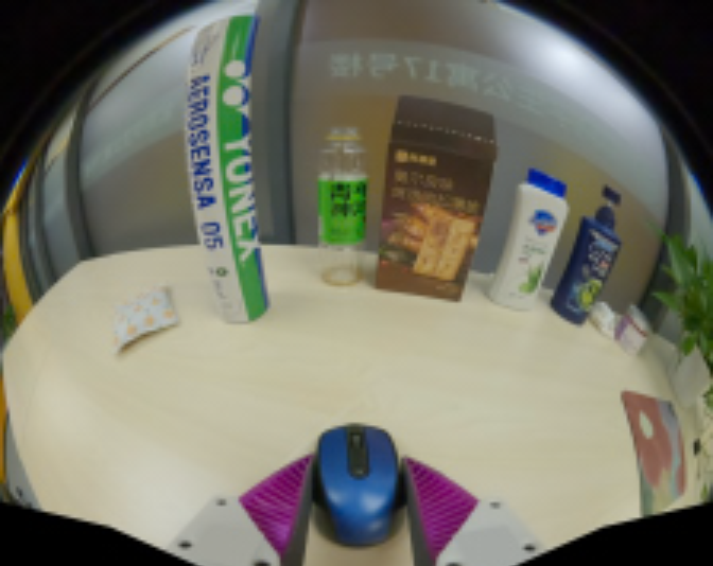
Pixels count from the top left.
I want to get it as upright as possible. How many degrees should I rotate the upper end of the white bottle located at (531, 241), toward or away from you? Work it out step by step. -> Ends: upper (548, 176); lower (506, 307)
Axis, lower to upper (right, down, forward): [0.06, -0.86, -0.51]
Up: [0.03, -0.86, -0.52]
Result: turn it toward me by 1 degree
